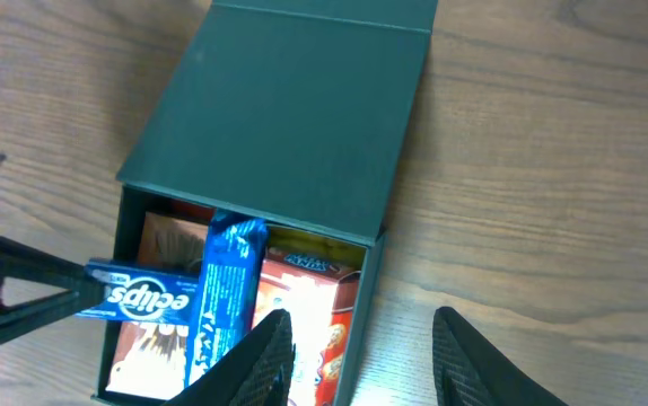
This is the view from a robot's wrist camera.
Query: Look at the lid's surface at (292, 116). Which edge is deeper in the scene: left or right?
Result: Left
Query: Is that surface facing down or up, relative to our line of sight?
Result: Up
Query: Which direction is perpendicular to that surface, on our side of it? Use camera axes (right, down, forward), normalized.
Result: x=-0.18, y=-0.36, z=-0.92
